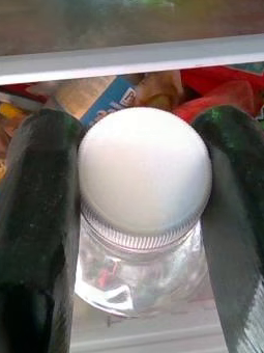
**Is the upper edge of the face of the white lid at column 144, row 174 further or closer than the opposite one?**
further

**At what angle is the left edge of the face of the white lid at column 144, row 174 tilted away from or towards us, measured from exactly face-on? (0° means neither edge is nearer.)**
towards by 4°

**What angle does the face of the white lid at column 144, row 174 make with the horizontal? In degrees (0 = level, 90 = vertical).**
29°

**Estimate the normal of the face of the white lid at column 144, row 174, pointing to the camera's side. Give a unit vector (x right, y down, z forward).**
x=0.04, y=-0.27, z=-0.96

